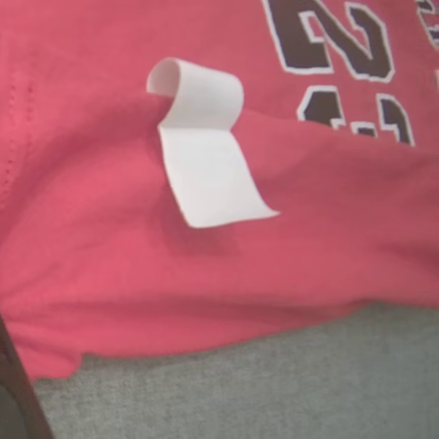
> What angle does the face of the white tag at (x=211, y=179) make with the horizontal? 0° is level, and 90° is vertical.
14°
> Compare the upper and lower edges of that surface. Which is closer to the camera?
The lower edge
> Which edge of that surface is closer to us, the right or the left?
The left edge
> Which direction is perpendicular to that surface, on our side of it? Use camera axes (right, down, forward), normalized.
[0.62, -0.39, -0.69]
